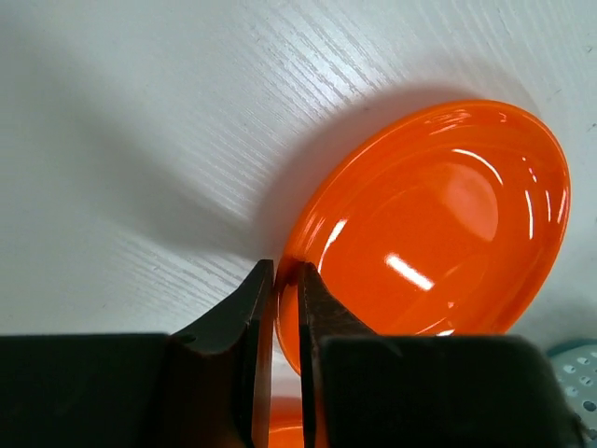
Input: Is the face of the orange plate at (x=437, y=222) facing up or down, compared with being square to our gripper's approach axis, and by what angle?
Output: 21° up
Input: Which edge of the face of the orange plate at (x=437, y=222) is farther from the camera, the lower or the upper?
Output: lower
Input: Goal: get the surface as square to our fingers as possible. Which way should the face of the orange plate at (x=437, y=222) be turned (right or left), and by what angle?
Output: turn it 16° left
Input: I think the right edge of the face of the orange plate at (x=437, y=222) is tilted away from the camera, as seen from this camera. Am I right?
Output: yes
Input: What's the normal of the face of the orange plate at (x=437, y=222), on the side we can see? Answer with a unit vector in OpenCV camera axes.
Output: x=0.25, y=0.46, z=-0.85
